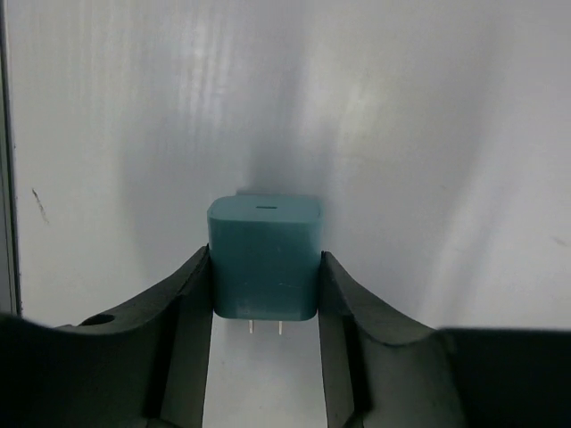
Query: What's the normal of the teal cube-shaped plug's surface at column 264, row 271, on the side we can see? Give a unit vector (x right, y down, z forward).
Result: x=-0.01, y=0.29, z=-0.96
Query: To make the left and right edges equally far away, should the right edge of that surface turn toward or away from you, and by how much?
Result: Turn it 4° away from me
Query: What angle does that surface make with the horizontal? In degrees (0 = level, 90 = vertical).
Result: 3°
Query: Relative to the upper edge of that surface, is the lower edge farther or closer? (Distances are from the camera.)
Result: Farther
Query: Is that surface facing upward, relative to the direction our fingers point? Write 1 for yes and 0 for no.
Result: 1
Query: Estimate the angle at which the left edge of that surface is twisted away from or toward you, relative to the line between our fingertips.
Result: 0°
